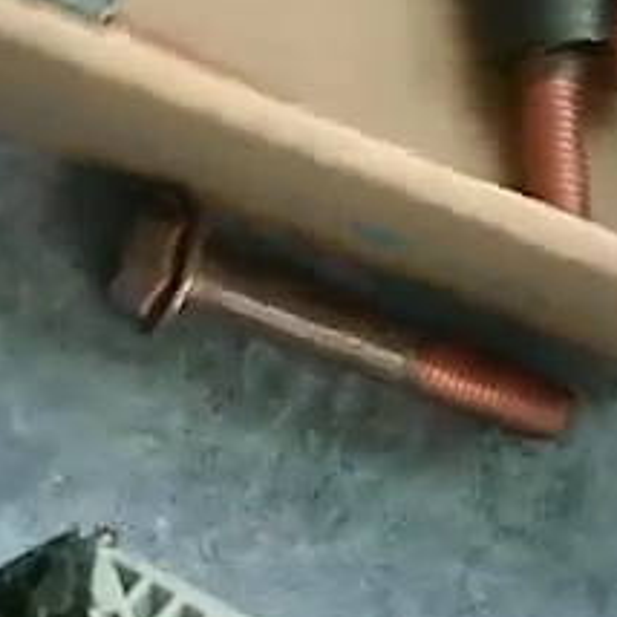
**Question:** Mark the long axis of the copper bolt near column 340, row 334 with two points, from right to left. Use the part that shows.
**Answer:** column 569, row 423 and column 124, row 250

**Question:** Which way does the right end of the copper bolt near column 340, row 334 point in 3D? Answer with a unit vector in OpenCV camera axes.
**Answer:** [0.88, 0.35, 0.32]

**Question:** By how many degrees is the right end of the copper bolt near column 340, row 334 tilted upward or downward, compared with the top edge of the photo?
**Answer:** 21 deg down

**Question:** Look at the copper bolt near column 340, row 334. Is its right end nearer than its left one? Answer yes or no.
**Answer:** no

